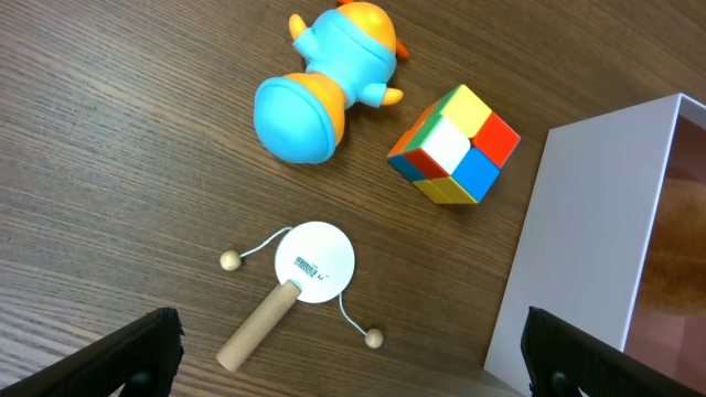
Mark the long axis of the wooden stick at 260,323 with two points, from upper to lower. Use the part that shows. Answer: 295,284 and 222,365
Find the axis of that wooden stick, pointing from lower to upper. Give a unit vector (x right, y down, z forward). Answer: (0.64, -0.70, 0.30)
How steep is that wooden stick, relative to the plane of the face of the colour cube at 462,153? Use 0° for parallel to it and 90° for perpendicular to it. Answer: 5 degrees
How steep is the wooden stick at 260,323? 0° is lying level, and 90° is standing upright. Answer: 5 degrees
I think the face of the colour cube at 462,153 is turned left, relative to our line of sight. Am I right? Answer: no
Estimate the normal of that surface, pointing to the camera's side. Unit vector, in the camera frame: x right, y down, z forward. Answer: (0.26, -0.04, -0.96)
